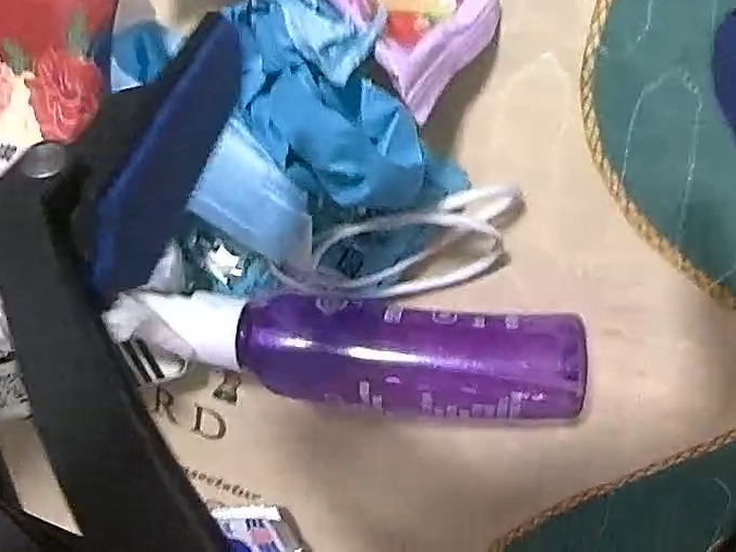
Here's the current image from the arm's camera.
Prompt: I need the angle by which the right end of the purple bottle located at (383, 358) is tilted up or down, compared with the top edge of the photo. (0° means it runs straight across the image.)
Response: Down by 8°.

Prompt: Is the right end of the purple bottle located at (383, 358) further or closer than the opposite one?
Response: Closer.

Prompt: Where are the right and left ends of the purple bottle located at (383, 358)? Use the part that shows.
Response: (586, 370) and (184, 316)

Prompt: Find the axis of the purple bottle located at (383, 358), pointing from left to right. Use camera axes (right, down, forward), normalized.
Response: x=0.97, y=0.12, z=-0.20

